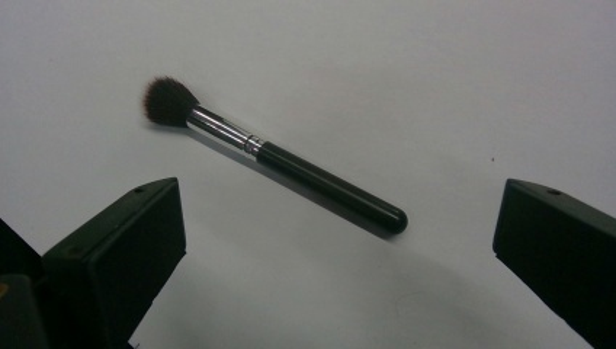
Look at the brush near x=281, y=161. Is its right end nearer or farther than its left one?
nearer
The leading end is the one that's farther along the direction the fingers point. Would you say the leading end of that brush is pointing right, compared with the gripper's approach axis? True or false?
false
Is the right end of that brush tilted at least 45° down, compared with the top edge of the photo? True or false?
false
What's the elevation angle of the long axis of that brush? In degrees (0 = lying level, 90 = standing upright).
0°
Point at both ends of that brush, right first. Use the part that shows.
x=406, y=225 and x=146, y=91
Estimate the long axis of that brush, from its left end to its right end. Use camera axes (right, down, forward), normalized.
[0.85, 0.44, -0.28]
